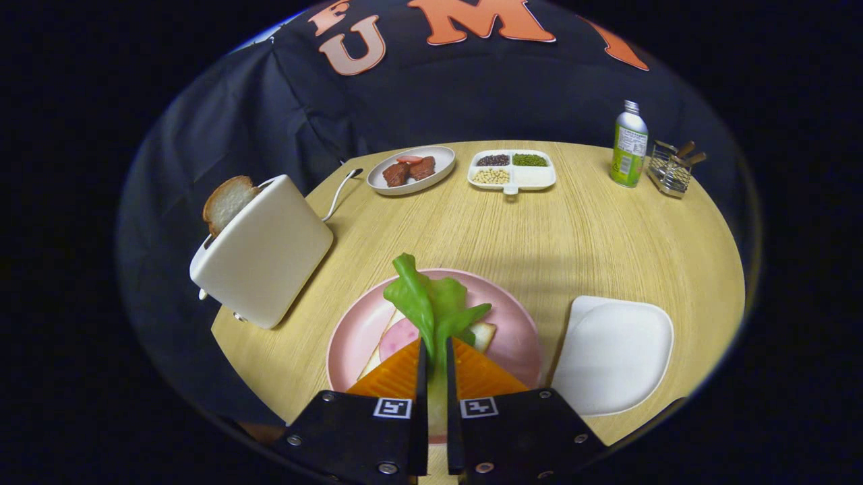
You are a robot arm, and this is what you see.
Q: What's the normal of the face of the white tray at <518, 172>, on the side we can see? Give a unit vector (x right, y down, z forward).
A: x=-0.30, y=-0.64, z=-0.70
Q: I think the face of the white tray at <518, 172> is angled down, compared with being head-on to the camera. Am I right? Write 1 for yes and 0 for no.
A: 0
